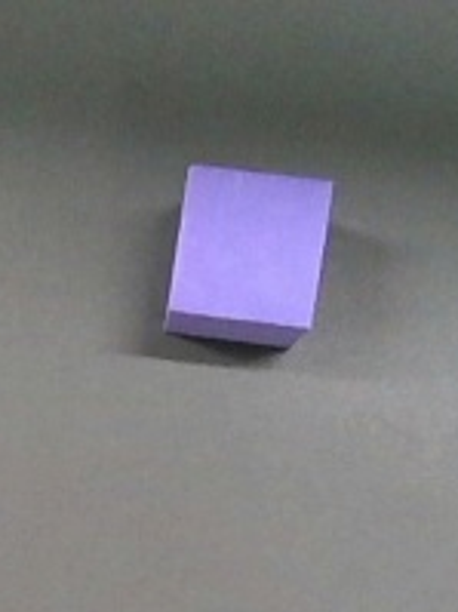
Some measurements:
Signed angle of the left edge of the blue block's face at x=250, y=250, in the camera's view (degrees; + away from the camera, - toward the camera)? -4
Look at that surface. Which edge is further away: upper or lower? the upper edge
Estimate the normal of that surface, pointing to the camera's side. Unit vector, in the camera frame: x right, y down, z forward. (0.06, -0.19, -0.98)
